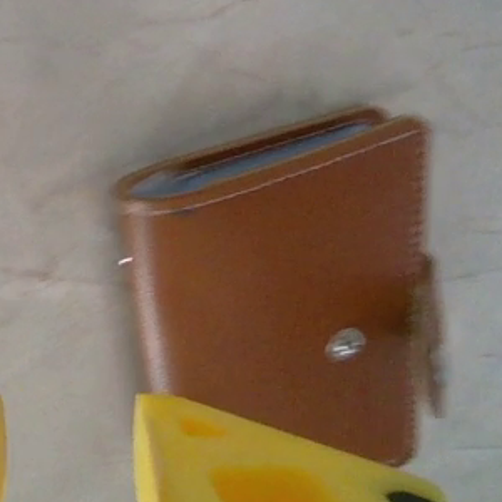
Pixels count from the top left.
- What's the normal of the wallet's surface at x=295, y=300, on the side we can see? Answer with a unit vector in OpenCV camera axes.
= [0.54, 0.39, -0.74]
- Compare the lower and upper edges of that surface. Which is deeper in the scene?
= lower
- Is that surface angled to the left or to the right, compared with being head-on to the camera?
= right
